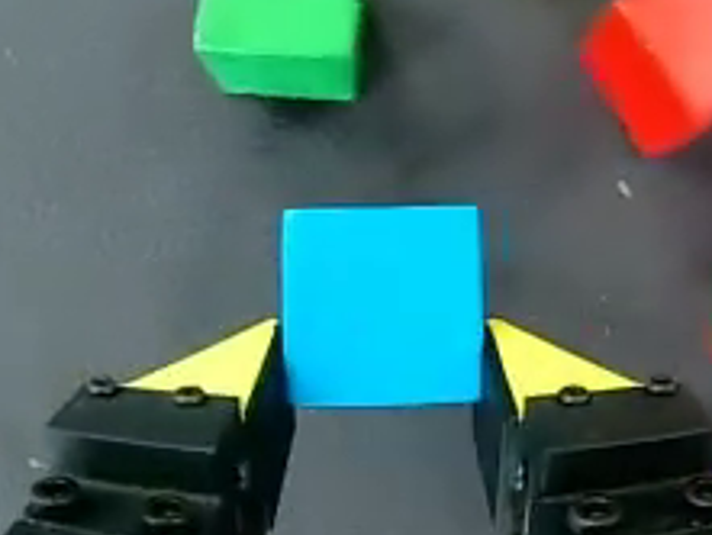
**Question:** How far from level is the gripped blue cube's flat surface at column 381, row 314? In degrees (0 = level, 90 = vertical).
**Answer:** 5 deg

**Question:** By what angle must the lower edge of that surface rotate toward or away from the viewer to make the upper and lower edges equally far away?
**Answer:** turn it 5 deg away from the viewer

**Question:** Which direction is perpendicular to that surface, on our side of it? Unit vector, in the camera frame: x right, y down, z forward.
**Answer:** (-0.03, -0.15, -0.99)

